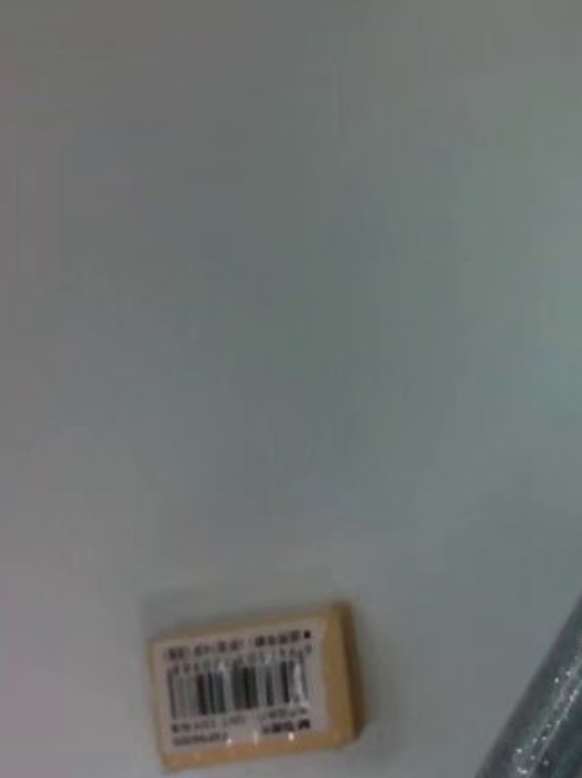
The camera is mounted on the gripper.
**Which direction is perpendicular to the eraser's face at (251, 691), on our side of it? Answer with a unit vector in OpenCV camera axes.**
(-0.24, -0.14, -0.96)

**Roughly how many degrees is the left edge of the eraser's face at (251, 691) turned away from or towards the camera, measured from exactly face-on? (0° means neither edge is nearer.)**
15° away

